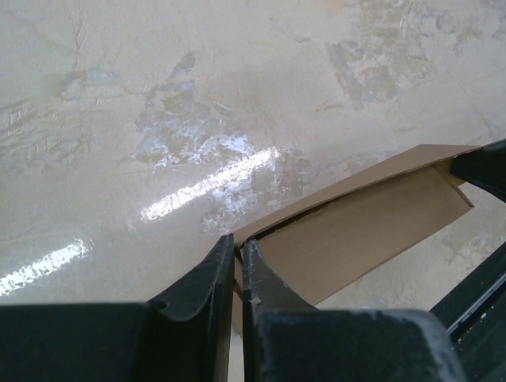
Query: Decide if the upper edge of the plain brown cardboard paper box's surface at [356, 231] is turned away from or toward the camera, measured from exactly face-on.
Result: Away from the camera
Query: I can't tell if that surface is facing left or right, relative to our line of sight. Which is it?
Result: Right
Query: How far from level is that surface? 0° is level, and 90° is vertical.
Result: 4 degrees
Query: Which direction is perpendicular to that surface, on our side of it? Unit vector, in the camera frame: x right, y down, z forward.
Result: x=0.27, y=-0.26, z=-0.93
